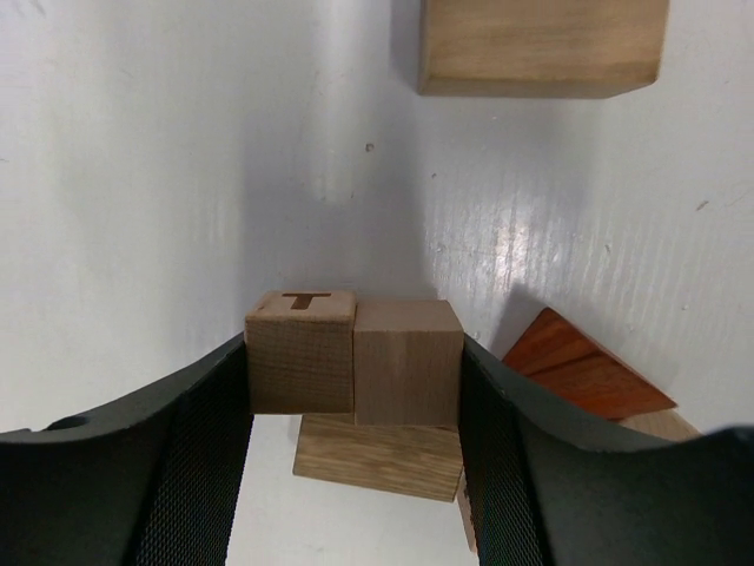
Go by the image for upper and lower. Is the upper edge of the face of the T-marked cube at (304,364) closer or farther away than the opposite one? Closer
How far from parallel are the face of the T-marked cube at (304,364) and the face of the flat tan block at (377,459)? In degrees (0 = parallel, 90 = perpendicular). 3°
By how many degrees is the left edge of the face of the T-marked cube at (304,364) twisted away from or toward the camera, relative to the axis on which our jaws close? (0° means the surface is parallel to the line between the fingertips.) Away from the camera by 1°
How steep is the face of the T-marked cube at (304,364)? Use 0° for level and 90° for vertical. 3°
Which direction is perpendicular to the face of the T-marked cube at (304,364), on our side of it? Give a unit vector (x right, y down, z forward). [-0.03, 0.20, -0.98]
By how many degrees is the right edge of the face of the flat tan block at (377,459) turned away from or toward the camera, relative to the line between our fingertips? 0°
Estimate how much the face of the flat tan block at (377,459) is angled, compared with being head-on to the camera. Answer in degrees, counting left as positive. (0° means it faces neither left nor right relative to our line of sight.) 0
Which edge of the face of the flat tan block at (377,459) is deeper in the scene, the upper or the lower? The lower edge
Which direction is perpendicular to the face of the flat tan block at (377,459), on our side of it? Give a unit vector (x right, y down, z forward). [0.00, 0.24, -0.97]
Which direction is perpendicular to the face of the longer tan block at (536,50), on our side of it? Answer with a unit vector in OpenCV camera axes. [-0.01, 0.30, -0.95]
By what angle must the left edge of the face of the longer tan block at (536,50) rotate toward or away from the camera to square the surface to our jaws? 0°
